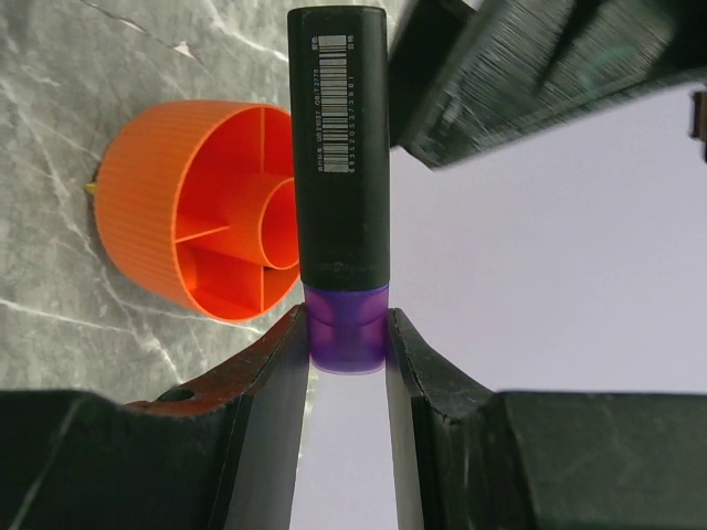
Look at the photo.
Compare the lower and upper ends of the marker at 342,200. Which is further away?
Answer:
Lower.
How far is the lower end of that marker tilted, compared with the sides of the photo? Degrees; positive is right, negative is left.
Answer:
2
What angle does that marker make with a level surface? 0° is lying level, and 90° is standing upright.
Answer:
4 degrees.
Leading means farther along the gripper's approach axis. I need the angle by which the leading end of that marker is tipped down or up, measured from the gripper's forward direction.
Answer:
59 degrees up.
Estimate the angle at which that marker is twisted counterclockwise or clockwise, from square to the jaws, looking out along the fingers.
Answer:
1 degree counterclockwise.
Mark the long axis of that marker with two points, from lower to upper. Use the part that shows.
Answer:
348,373 and 335,7
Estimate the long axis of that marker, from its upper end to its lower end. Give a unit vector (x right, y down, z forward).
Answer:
(0.03, 0.94, 0.33)
